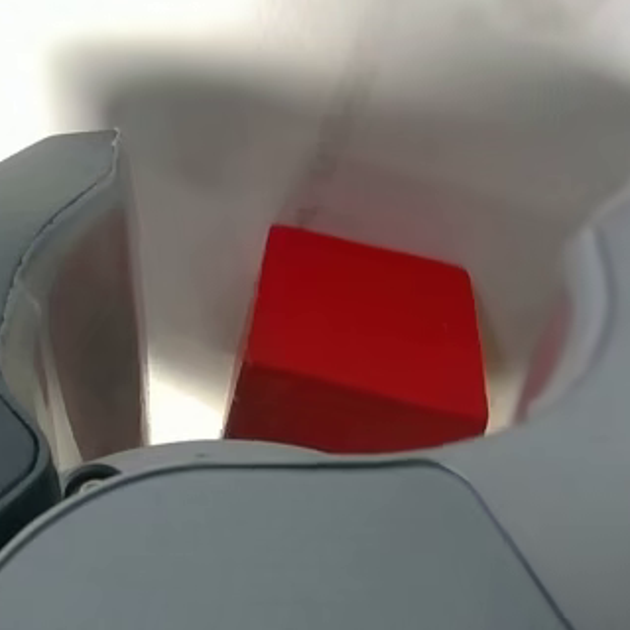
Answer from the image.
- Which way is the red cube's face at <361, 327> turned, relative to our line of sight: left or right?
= right
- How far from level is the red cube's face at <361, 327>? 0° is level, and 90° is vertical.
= 83 degrees
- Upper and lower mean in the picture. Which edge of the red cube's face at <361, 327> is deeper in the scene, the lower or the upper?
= the upper edge
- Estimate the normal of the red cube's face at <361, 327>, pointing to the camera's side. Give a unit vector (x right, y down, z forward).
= x=0.23, y=-0.79, z=-0.57
